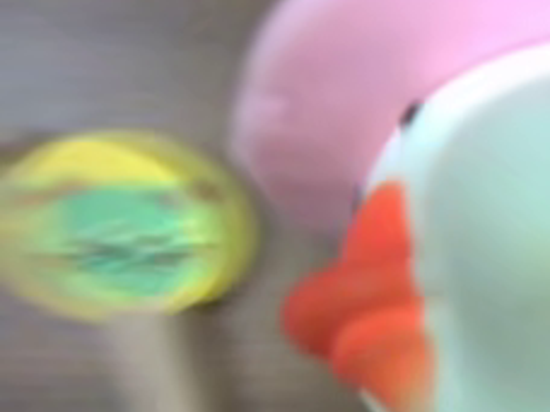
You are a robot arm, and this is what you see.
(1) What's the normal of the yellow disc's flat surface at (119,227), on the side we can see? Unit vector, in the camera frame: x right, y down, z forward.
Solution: (-0.03, -0.01, -1.00)
